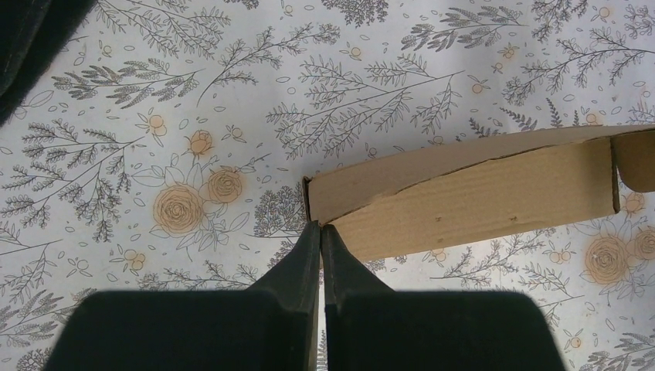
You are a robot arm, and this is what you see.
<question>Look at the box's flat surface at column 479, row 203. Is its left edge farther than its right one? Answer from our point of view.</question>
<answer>No</answer>
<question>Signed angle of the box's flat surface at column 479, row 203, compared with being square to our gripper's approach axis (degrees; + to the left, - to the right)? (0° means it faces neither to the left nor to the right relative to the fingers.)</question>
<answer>-7</answer>
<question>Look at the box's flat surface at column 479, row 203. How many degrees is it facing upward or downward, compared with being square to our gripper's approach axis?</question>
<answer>Up by 44°</answer>
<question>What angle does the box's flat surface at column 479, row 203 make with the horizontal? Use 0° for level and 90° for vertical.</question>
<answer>6°</answer>
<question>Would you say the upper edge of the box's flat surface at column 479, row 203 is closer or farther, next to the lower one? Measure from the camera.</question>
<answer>Closer</answer>
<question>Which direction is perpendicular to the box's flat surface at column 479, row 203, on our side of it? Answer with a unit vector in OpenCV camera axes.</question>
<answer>[0.08, 0.09, -0.99]</answer>
